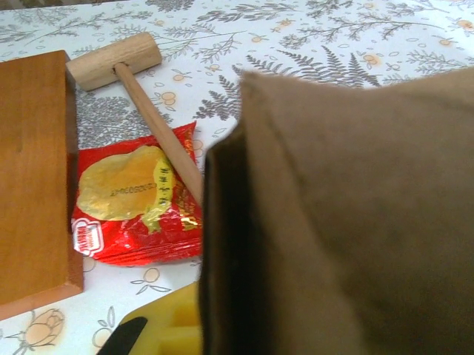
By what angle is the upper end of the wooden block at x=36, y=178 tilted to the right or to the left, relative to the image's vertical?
0°
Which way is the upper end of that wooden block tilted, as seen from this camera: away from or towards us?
away from us
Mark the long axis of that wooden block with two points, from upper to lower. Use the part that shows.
x=37, y=46 and x=36, y=310
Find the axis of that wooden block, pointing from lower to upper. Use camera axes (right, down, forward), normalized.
[-0.35, -0.78, 0.52]
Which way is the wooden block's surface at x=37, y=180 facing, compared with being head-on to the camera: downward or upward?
upward
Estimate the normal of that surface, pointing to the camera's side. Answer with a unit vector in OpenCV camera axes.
[-0.03, -0.54, -0.84]
